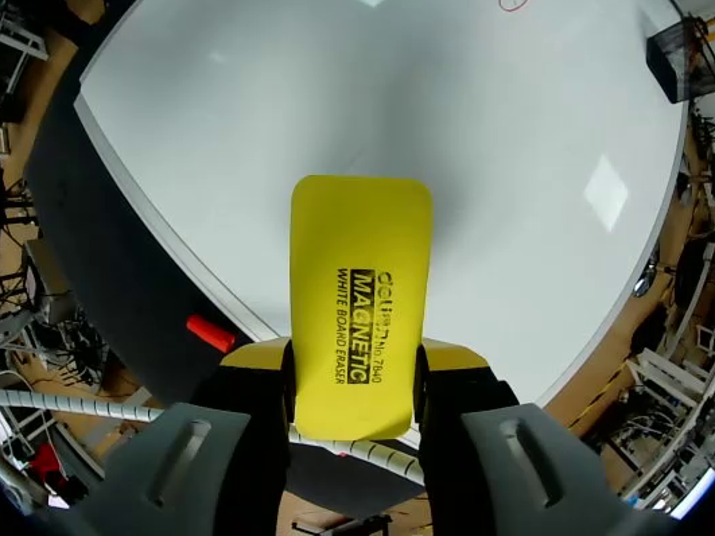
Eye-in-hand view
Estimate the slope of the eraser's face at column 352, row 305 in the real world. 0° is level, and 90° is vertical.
7°
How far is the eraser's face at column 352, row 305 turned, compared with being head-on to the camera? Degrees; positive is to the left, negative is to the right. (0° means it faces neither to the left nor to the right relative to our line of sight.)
-1
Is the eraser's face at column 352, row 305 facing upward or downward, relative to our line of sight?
Down
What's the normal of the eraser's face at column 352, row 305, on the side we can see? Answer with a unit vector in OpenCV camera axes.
x=0.03, y=0.12, z=-0.99
